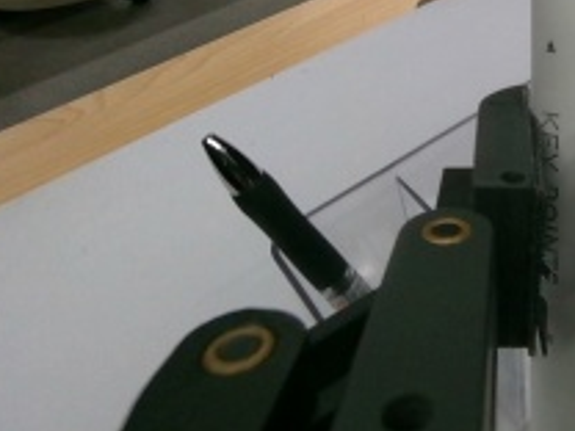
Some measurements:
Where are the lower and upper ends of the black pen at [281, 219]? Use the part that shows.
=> [354, 300] and [206, 136]
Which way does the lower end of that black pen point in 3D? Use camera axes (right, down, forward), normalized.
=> (0.61, 0.71, 0.35)
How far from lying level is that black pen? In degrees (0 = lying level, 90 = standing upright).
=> 60°
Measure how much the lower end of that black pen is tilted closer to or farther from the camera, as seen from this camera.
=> Farther from the camera by 21°
